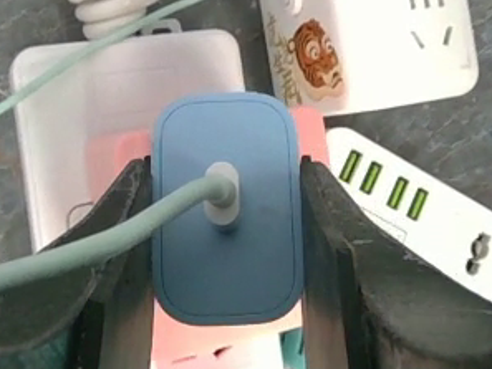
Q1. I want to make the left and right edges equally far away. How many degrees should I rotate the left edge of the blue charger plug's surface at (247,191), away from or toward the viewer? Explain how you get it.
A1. Normal (right, down, forward): [0.03, -0.13, -0.99]
Result: Turn it away from the viewer by 2 deg

